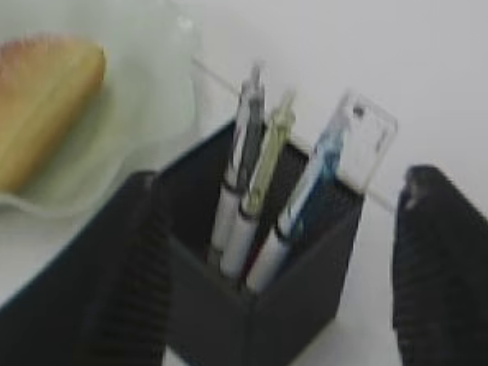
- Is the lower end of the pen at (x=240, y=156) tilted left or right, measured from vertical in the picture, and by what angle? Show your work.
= Ends: lower (x=218, y=253); upper (x=261, y=63)
Result: 13° left
